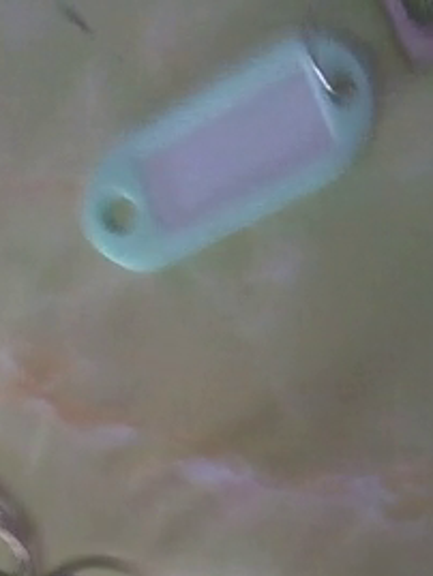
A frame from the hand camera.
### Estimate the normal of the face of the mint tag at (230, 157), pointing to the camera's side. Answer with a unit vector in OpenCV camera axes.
(-0.29, -0.09, -0.95)

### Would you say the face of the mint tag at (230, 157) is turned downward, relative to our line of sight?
no

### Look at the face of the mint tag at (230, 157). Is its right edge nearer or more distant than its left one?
nearer

